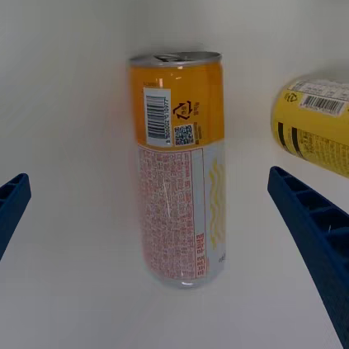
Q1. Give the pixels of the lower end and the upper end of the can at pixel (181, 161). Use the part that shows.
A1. (181, 286) and (182, 52)

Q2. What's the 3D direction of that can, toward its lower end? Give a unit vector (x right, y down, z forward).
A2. [-0.01, 0.89, 0.45]

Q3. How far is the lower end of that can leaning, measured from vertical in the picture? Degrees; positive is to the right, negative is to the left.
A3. 0

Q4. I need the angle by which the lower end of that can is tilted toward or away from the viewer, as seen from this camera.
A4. away from the viewer by 27 degrees

